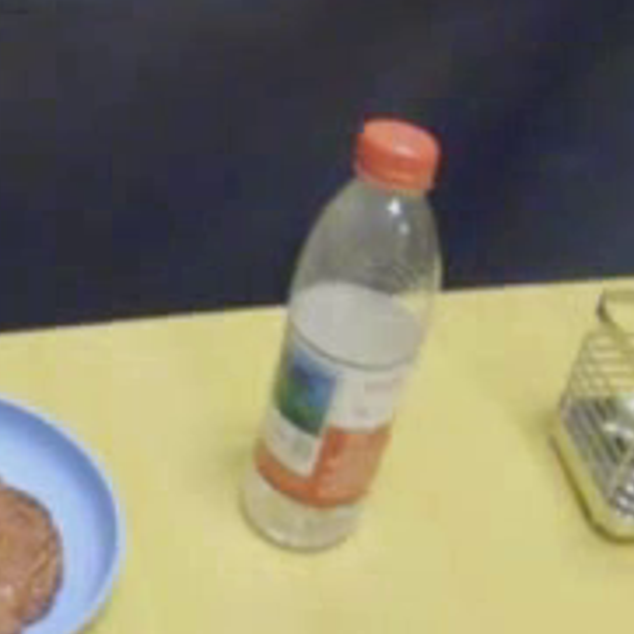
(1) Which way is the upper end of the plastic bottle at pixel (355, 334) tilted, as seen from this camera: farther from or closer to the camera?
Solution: closer to the camera
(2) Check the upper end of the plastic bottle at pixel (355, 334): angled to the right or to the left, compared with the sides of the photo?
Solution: to the right
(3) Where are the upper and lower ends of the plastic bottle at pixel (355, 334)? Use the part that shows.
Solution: (398, 120) and (289, 547)
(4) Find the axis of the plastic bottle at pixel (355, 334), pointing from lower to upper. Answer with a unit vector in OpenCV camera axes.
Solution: (0.21, -0.88, -0.42)
